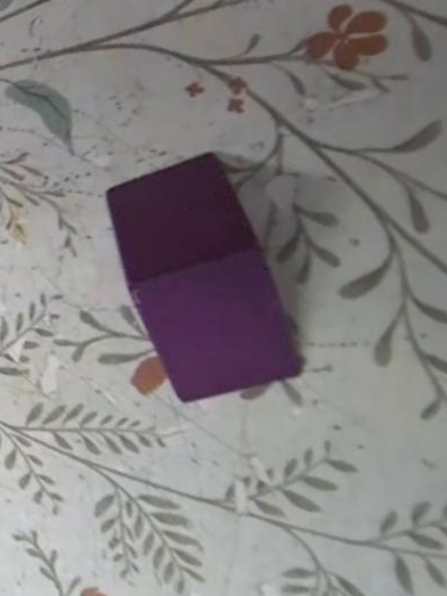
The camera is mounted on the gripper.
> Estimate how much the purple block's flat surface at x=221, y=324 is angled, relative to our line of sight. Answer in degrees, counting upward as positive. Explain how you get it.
Normal (right, down, forward): x=0.23, y=0.65, z=-0.72
Result: -43
